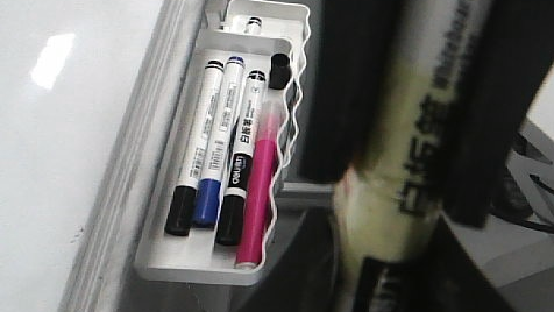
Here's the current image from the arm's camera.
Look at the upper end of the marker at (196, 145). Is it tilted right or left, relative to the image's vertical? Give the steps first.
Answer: Ends: upper (216, 60); lower (174, 235)
Result: Right
